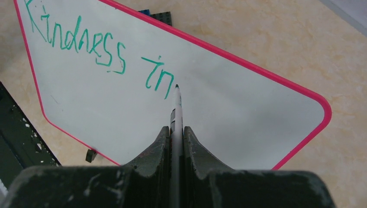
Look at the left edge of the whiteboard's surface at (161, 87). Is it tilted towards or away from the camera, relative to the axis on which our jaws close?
away from the camera
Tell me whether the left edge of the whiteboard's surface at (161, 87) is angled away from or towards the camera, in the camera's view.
away from the camera
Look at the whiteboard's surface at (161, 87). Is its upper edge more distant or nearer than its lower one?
nearer
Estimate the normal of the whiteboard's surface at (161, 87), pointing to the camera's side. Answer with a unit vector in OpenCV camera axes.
(-0.39, 0.48, -0.79)
